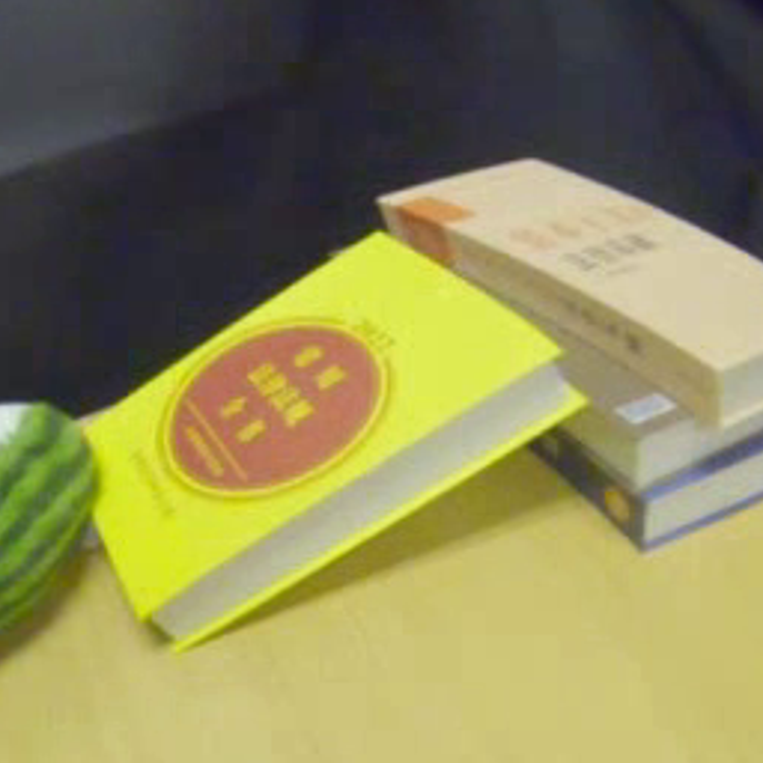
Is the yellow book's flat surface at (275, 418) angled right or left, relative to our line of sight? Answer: Left
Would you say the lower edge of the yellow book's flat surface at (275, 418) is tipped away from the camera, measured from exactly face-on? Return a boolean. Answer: False
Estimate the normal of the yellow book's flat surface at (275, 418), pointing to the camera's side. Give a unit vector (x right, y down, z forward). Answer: (-0.40, -0.64, -0.66)
